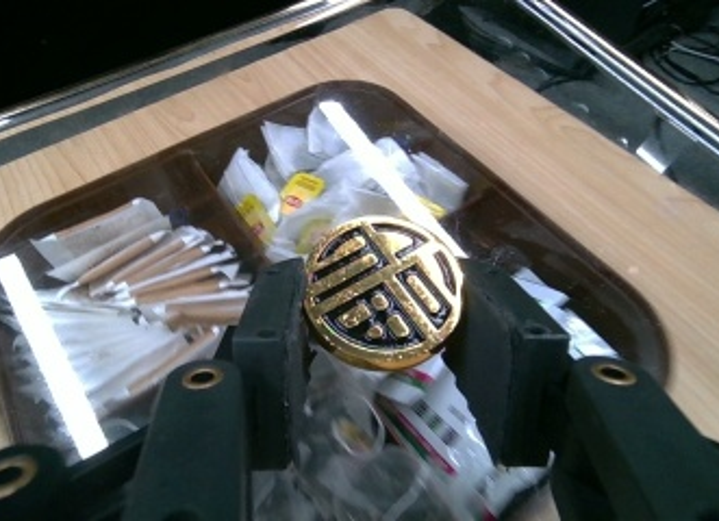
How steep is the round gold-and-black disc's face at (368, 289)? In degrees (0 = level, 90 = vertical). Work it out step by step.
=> Normal (right, down, forward): x=-0.04, y=-0.53, z=-0.85
Up: x=0.01, y=-0.57, z=-0.82
Result: 4°
